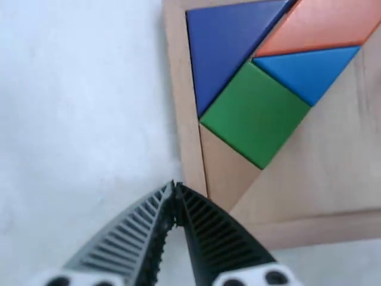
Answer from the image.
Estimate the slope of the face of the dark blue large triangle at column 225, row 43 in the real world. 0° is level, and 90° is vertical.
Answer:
3 degrees
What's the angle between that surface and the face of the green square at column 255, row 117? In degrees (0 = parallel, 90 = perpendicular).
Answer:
2 degrees
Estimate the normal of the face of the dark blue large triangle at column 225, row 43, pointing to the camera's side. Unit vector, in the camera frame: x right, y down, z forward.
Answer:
x=-0.05, y=0.03, z=-1.00
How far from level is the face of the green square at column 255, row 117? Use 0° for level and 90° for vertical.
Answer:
1 degree
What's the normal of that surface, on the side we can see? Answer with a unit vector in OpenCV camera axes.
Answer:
x=-0.06, y=-0.01, z=-1.00
